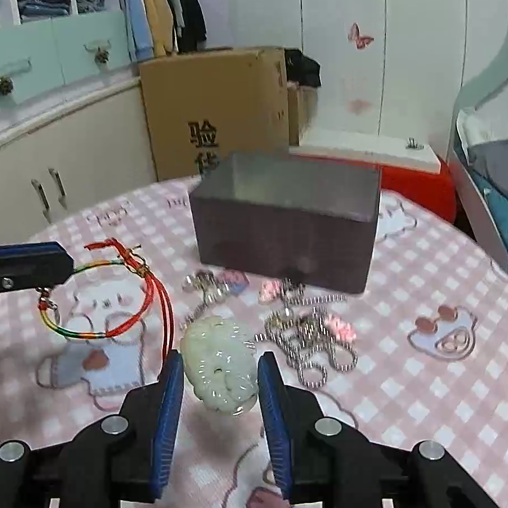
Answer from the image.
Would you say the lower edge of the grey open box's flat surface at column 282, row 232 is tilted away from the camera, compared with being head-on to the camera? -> Yes.
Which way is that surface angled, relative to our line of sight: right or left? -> Left.
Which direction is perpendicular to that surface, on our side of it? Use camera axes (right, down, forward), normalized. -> (-0.34, 0.57, -0.75)
